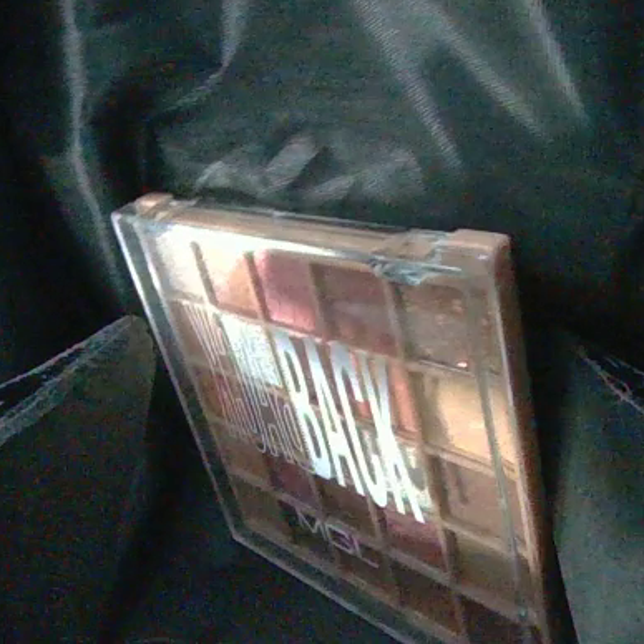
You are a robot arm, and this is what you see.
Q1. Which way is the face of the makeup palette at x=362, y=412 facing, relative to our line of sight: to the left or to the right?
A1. Left

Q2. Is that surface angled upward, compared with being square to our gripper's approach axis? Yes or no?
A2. Yes

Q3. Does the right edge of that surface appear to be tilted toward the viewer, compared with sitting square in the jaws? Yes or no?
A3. Yes

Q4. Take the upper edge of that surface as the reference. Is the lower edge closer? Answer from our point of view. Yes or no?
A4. No

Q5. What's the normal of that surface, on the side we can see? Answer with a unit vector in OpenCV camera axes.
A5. (-0.61, 0.47, -0.64)

